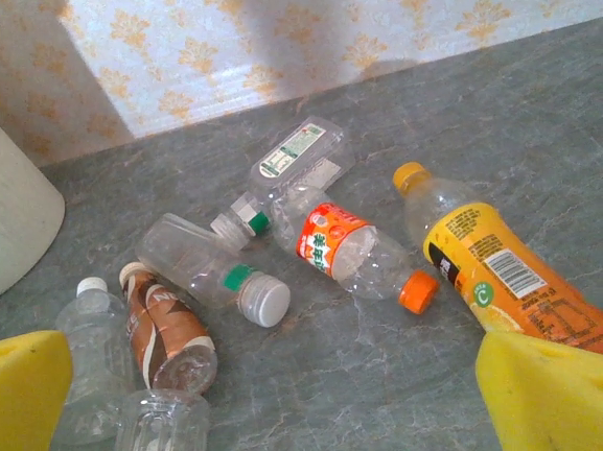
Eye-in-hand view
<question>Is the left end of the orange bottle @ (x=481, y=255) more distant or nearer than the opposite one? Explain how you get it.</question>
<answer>Ends: left (x=395, y=171); right (x=591, y=360)
Axis, right to left (right, down, forward): (-0.37, -0.62, 0.70)
Result: more distant</answer>
